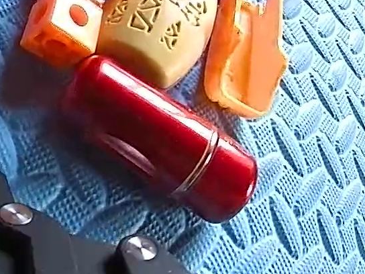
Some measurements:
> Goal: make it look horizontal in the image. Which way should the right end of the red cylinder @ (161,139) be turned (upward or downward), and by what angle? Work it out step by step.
Ends: right (247,202); left (71,77)
Result: Turn it 35 degrees upward
